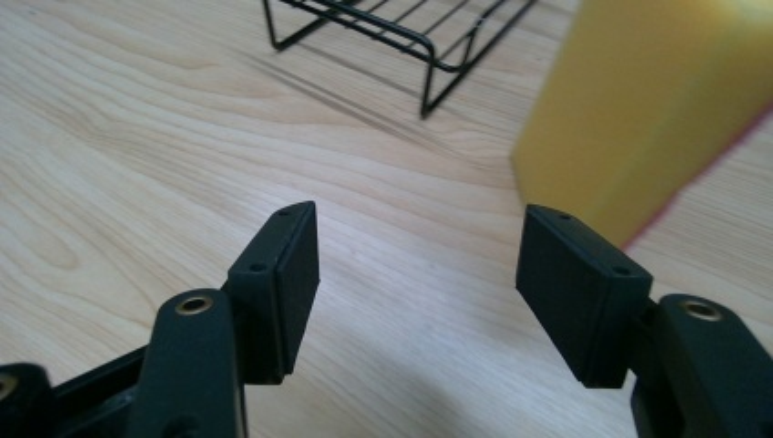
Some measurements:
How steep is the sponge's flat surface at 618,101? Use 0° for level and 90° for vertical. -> 90°
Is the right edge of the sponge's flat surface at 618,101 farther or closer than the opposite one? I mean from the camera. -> Closer
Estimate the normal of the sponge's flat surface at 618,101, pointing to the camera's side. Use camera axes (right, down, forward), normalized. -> [-0.99, 0.08, -0.13]
